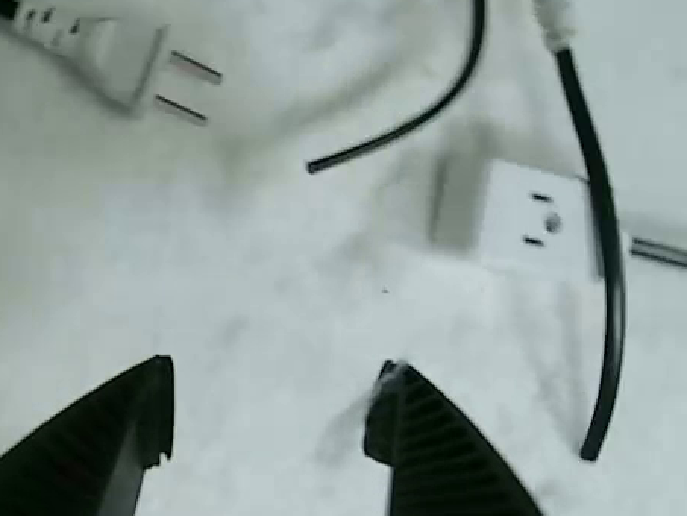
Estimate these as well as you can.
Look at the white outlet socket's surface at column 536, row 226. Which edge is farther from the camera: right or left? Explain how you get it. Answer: Normal (right, down, forward): x=0.47, y=-0.03, z=-0.88
Result: the right edge
